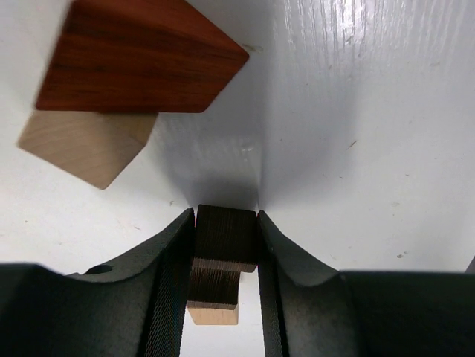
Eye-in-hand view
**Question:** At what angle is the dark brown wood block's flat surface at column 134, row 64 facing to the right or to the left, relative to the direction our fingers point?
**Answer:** 35° right

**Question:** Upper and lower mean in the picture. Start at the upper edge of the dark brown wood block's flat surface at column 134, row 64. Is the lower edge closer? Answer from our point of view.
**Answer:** no

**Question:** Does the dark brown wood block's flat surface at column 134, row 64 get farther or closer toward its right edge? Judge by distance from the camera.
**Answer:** farther

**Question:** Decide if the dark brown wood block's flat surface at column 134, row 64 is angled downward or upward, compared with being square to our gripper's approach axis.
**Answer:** down

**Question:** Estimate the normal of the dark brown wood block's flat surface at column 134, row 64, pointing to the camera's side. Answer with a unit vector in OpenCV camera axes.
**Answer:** (0.53, 0.82, -0.22)

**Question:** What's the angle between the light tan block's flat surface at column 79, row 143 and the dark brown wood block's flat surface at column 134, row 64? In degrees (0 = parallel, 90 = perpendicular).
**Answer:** 44°

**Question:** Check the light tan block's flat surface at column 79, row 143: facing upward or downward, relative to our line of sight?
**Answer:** down

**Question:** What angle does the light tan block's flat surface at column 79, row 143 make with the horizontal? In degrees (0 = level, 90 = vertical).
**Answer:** 1°

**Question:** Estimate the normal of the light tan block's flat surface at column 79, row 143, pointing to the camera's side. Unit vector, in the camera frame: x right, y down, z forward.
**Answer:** (-0.04, 0.72, -0.69)

